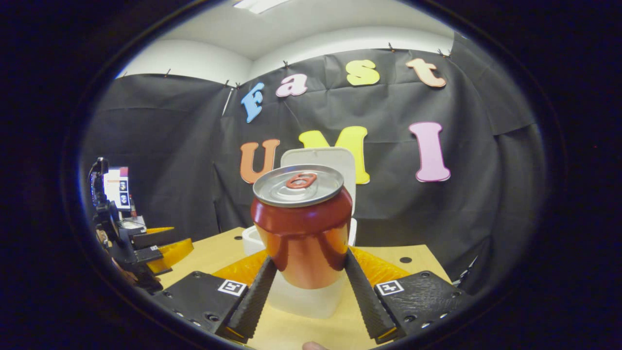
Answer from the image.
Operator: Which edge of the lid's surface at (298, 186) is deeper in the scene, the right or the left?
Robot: Left
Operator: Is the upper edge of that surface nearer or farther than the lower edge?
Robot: Farther
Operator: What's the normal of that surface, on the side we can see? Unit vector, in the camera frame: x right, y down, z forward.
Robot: [-0.08, -0.88, -0.48]
